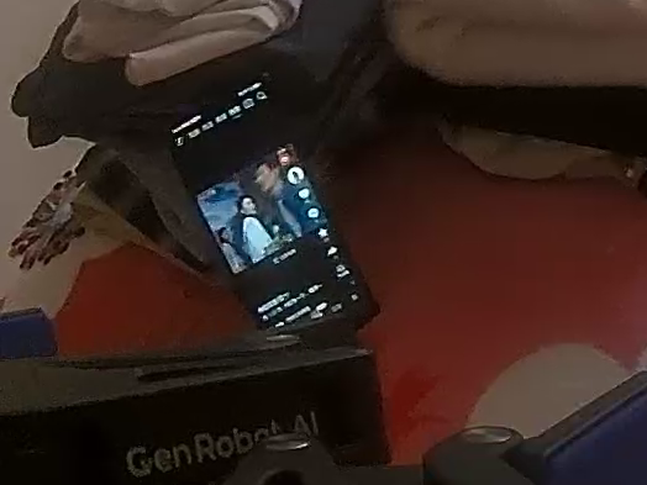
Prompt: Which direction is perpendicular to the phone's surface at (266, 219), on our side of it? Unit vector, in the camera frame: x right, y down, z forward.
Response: (0.05, 0.32, -0.95)

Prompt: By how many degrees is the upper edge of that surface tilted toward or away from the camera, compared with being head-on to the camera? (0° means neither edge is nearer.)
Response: 17 degrees toward

